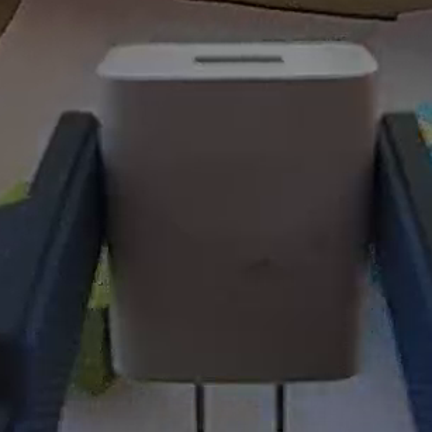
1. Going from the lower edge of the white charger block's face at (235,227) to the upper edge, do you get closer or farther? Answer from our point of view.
closer
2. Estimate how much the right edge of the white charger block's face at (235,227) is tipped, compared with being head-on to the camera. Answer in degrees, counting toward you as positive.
1
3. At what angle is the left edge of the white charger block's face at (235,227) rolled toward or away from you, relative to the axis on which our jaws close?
away by 2°
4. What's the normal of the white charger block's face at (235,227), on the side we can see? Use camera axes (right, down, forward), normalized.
x=-0.04, y=0.41, z=-0.91
